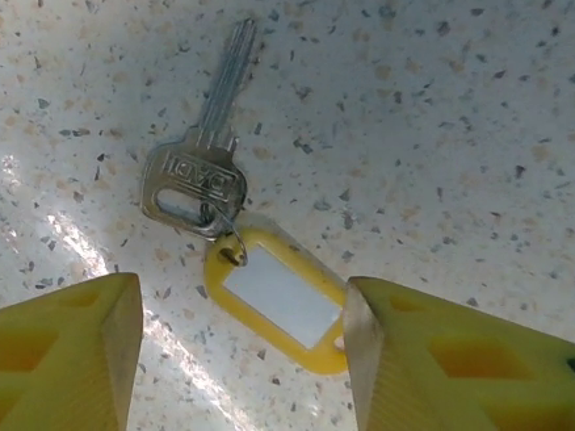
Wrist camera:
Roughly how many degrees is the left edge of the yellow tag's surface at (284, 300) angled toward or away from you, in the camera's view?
11° toward
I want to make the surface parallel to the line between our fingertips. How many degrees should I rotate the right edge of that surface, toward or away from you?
turn it 6° toward me
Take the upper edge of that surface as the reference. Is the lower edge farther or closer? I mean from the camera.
farther
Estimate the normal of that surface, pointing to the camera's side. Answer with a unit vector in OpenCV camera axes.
x=0.18, y=0.32, z=-0.93
